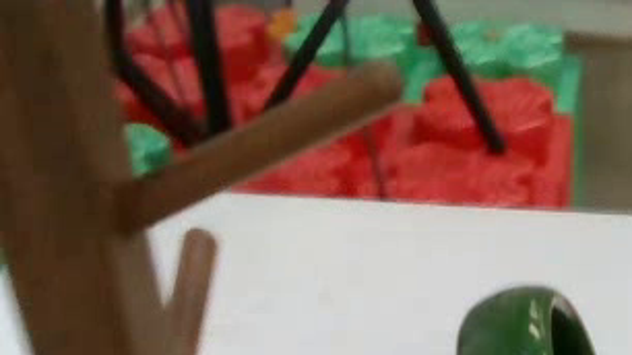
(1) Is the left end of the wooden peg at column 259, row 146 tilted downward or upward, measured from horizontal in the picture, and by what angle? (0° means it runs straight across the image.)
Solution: 26° down
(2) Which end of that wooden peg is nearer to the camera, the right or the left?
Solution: right
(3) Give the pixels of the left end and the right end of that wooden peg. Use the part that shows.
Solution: column 112, row 217 and column 401, row 78
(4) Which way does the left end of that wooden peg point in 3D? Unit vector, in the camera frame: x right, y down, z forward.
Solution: [-0.80, 0.39, 0.46]
